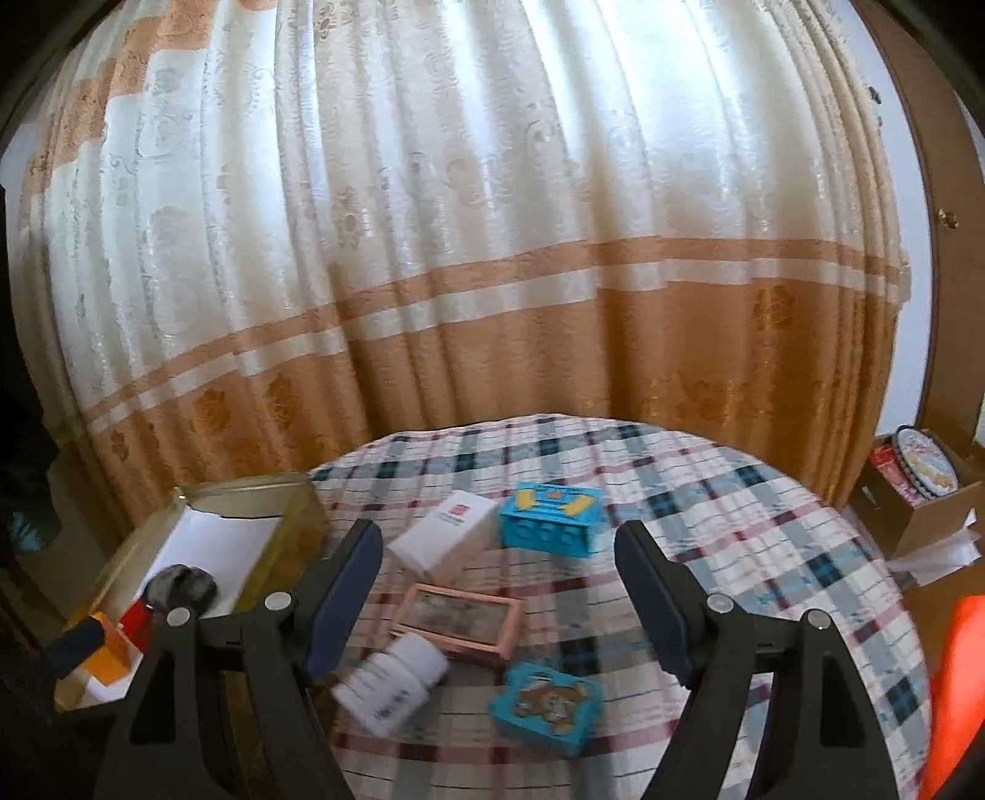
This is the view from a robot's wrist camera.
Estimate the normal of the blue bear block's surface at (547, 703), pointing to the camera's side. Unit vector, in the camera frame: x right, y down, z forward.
[-0.20, -0.90, -0.38]
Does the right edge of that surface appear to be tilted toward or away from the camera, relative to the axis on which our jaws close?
Toward the camera.
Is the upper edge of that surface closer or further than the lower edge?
Further.
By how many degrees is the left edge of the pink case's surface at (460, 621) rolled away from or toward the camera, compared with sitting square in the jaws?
10 degrees away from the camera.
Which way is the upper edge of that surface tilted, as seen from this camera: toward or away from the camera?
Away from the camera.
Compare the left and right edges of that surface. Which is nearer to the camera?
The right edge.
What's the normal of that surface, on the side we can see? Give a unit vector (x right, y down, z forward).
[-0.17, -0.90, -0.40]
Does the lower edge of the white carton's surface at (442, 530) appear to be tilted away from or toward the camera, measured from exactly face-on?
Toward the camera.
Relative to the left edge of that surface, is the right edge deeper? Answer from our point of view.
No.
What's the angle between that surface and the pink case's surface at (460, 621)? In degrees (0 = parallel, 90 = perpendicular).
1 degree.
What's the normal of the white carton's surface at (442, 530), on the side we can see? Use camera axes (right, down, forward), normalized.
[-0.15, -0.90, -0.40]
